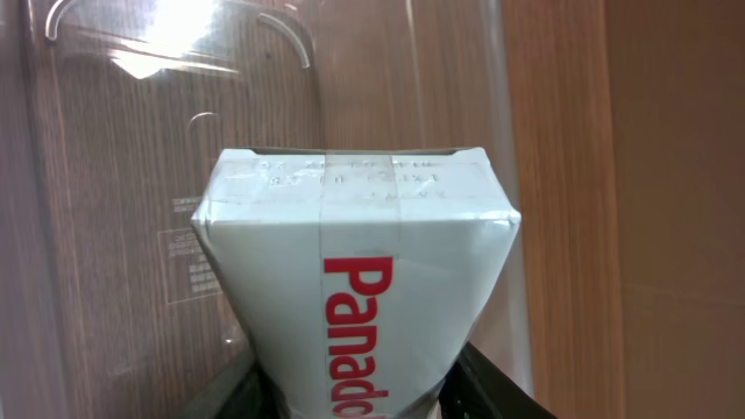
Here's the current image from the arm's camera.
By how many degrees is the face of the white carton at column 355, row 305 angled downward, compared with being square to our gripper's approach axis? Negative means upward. 2
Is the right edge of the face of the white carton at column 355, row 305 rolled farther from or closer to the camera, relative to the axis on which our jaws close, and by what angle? 5° farther.
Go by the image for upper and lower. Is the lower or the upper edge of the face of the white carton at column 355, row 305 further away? Lower.
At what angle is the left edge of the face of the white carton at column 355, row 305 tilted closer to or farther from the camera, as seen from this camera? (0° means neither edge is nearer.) 4° closer.
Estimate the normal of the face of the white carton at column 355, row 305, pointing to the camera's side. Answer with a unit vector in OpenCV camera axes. x=0.08, y=0.45, z=-0.89
